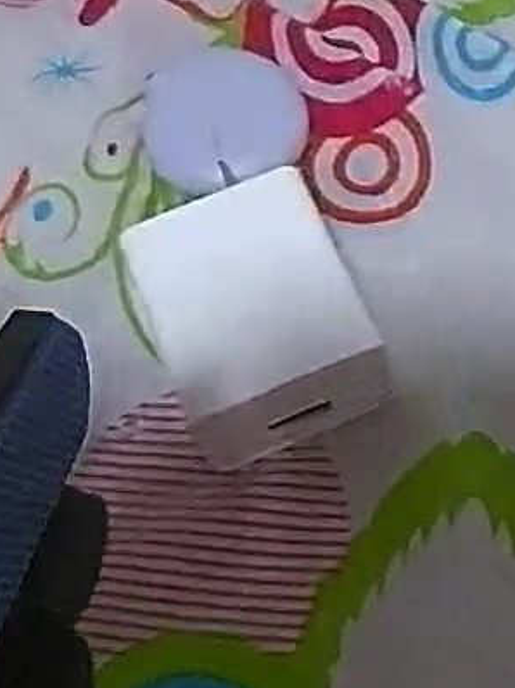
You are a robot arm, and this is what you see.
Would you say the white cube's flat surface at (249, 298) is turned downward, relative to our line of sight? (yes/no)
no
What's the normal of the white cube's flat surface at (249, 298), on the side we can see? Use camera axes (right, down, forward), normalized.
(-0.19, -0.44, -0.88)
